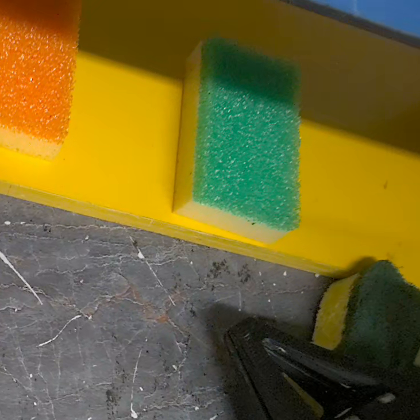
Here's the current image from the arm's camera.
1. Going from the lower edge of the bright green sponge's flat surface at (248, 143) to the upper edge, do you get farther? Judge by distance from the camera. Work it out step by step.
Normal (right, down, forward): (0.67, -0.39, -0.63)
Result: yes
